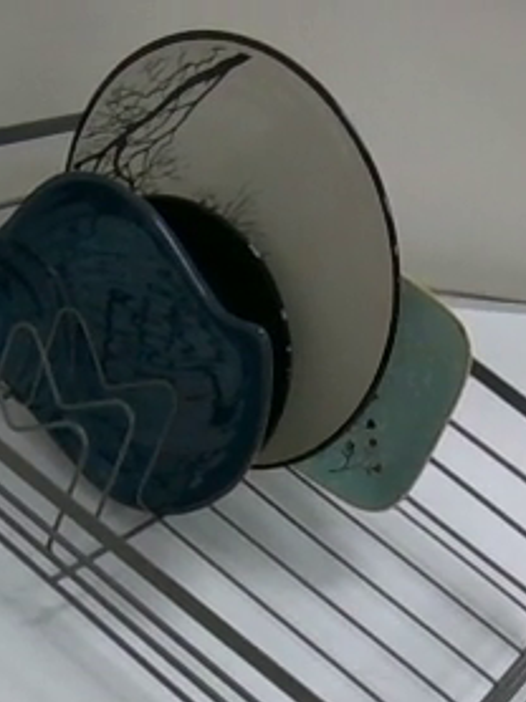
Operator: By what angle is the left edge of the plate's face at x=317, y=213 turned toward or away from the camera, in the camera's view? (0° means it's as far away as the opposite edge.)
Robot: away by 38 deg
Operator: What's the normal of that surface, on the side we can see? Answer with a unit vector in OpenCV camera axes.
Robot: (-0.65, 0.17, -0.74)
